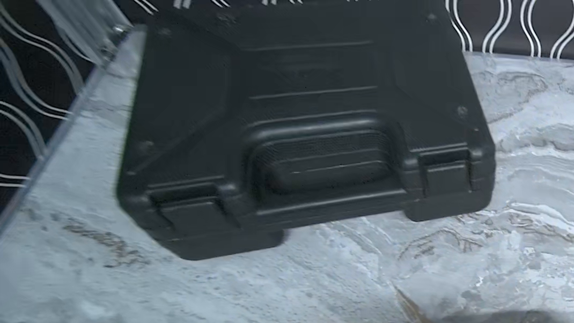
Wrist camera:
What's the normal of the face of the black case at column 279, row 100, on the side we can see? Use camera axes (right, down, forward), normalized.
(-0.31, -0.69, -0.65)

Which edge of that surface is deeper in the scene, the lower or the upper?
The upper edge

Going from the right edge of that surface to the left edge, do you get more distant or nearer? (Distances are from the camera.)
More distant

